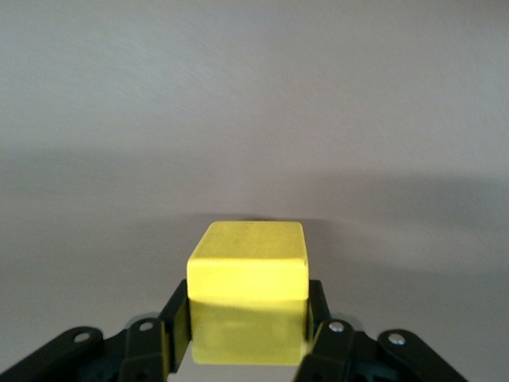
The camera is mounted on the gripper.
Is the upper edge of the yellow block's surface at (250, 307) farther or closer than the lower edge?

closer

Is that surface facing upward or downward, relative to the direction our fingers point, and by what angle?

down by 2 deg

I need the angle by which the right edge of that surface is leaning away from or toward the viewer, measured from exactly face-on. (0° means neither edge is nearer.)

toward by 2 deg

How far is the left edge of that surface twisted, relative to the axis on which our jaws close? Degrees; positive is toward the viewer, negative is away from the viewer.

1

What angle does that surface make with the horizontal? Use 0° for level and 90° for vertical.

6 deg

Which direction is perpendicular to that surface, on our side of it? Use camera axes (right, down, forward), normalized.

(-0.03, 0.19, -0.98)

